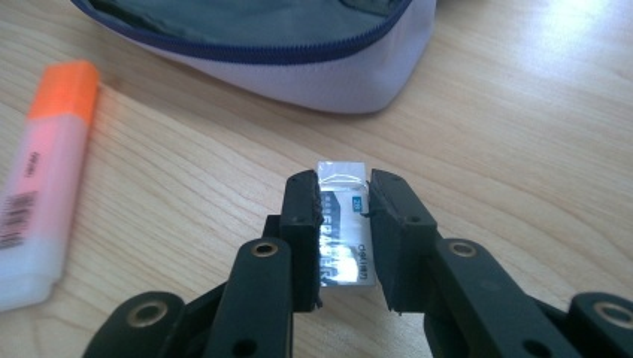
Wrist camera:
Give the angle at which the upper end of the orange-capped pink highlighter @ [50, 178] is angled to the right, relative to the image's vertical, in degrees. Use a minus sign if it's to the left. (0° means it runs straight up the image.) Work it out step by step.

Ends: upper [75, 58]; lower [21, 309]
Result: 12

